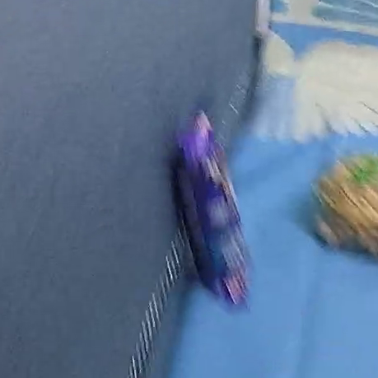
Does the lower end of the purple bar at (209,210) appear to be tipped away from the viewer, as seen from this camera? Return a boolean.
true

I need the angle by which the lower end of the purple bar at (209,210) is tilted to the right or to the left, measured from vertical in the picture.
to the right by 12°

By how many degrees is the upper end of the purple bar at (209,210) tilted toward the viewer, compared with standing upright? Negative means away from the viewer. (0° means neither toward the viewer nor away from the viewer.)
8

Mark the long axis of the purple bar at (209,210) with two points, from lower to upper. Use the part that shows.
(231,307) and (189,114)

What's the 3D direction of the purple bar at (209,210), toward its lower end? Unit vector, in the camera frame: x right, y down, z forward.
x=0.19, y=0.75, z=0.63

